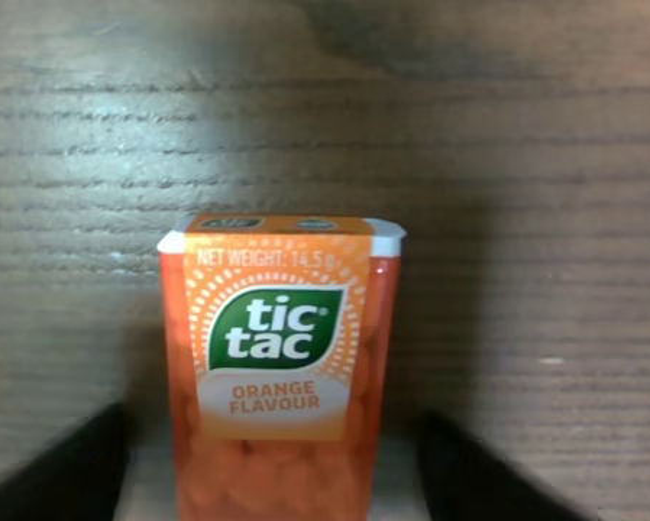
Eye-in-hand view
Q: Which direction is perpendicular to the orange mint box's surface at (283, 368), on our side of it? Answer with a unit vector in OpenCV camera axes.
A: [0.11, 0.24, -0.96]
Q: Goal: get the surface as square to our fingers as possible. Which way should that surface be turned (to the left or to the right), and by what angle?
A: Turn it 3° left.
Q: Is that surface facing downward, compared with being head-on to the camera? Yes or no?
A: Yes.
